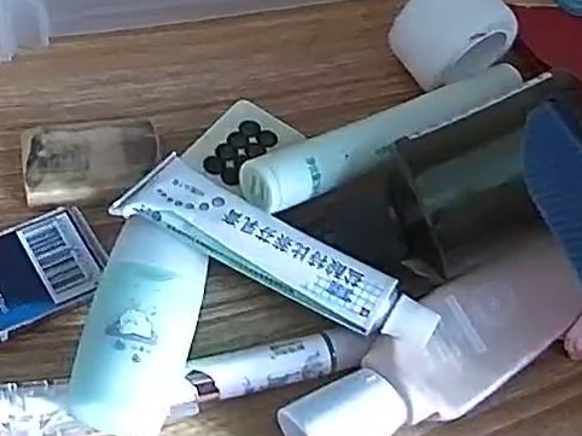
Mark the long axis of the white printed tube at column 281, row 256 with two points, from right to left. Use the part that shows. column 433, row 332 and column 134, row 170
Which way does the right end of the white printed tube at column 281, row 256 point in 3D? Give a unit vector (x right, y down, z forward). x=0.85, y=0.47, z=-0.21
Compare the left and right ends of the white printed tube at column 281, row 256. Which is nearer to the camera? Right.
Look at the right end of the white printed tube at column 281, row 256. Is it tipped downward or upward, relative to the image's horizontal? Down.
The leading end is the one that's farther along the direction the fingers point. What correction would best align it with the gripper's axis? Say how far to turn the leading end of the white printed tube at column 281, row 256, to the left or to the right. Turn it 56° right.
